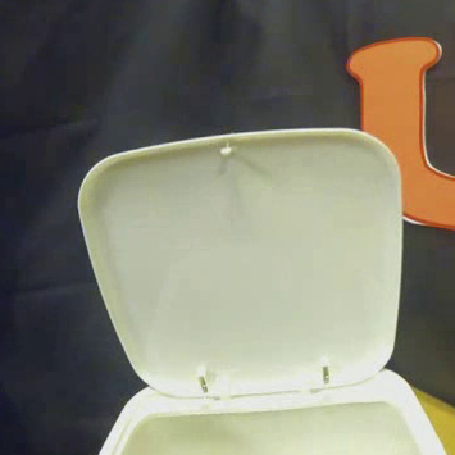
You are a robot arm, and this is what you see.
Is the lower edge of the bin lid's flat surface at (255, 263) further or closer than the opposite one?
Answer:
further
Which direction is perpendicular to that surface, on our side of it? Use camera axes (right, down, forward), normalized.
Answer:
(-0.10, 0.31, -0.95)
